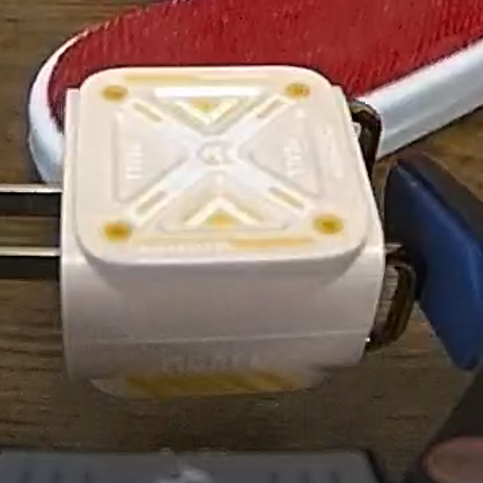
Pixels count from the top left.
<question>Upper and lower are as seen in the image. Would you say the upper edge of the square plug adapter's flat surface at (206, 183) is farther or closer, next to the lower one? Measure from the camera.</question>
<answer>Farther.</answer>
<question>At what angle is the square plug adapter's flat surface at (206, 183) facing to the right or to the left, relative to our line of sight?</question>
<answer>To the right by 2°.</answer>
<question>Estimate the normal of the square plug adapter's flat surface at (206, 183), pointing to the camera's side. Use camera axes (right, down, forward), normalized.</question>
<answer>[0.05, -0.64, -0.76]</answer>
